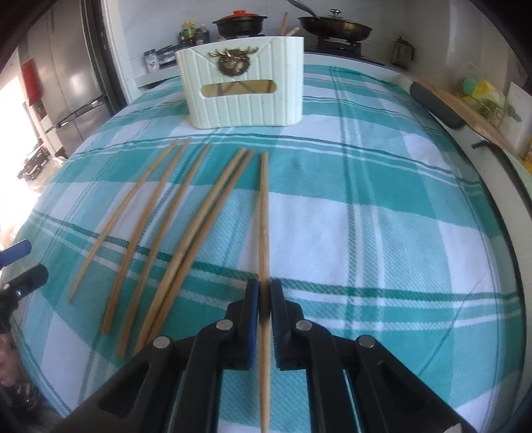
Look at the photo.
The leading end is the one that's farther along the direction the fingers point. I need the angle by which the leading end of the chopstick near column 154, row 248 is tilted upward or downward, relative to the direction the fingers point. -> 41 deg up
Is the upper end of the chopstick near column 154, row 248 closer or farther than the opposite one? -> Farther
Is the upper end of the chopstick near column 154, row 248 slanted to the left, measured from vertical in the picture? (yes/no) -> No
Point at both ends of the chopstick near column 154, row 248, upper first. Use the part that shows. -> column 209, row 143 and column 120, row 359
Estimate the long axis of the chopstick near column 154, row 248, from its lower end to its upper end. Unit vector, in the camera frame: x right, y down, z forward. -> [0.13, -0.78, 0.62]
